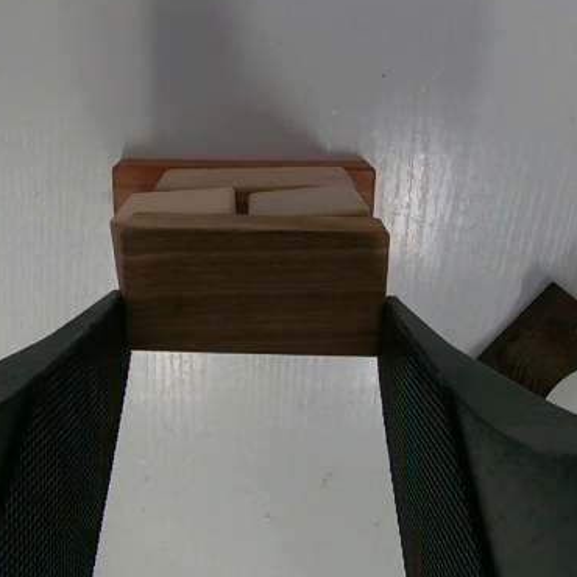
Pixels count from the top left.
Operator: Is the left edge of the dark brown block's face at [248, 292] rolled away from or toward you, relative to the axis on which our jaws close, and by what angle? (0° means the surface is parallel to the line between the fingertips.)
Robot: toward me by 1 degree
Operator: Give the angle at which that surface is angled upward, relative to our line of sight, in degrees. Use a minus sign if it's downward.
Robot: -20
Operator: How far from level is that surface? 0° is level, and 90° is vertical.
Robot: 4 degrees
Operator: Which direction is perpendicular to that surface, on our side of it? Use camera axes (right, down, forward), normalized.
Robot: (0.01, 0.34, -0.94)
